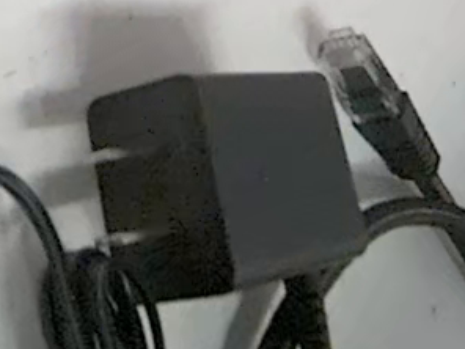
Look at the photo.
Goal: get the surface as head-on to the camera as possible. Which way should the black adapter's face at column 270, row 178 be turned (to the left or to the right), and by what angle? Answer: Turn it 58° to the left.
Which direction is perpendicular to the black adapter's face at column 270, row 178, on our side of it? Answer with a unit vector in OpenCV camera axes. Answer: x=0.82, y=-0.16, z=-0.55
